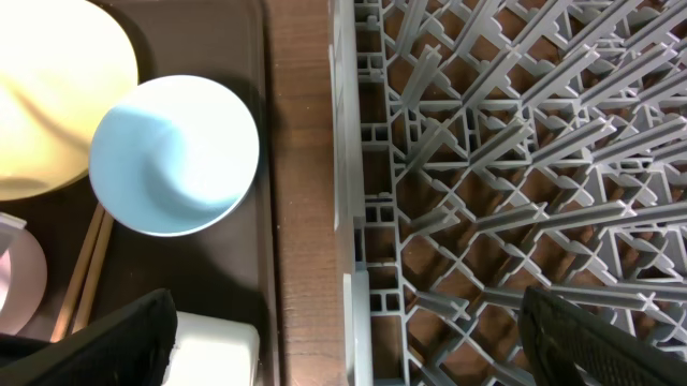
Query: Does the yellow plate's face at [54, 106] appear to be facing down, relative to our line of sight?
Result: nope
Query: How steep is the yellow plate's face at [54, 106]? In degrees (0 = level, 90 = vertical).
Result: 2 degrees
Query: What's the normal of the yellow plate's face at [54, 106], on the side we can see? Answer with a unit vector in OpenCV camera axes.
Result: [0.04, -0.19, -0.98]
